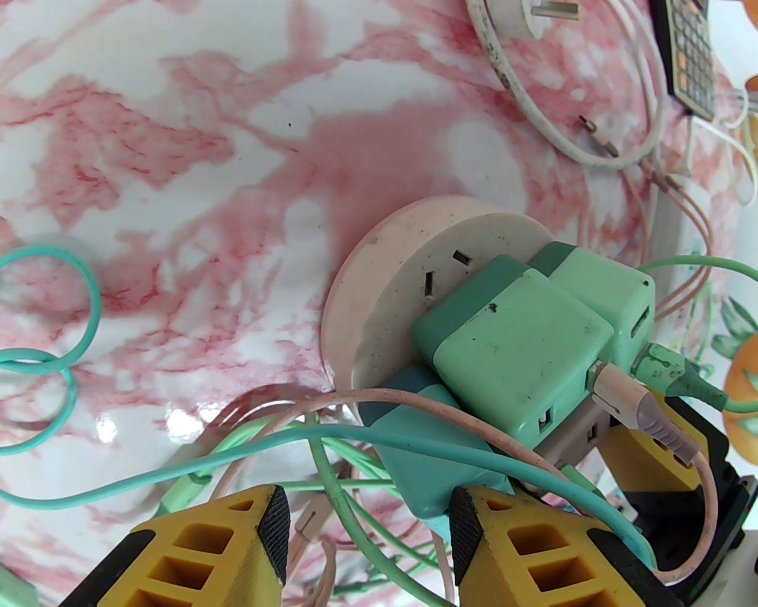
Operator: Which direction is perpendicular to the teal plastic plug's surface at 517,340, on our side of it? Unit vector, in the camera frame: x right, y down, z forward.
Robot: x=-0.32, y=-0.60, z=-0.74
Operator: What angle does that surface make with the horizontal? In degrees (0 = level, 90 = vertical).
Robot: 74°
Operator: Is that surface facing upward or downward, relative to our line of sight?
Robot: up
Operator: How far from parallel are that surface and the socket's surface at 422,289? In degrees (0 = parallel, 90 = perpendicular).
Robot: 71°
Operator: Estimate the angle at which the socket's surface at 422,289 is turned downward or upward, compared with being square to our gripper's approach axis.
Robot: 6° up
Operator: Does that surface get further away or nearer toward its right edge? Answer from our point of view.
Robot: further away
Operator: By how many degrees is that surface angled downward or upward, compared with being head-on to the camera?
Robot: 21° down
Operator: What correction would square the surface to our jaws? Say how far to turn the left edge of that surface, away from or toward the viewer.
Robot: turn it 17° away from the viewer
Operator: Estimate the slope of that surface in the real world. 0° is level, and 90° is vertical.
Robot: 7°
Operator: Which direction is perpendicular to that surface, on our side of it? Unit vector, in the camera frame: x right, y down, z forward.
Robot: x=0.35, y=0.35, z=-0.87
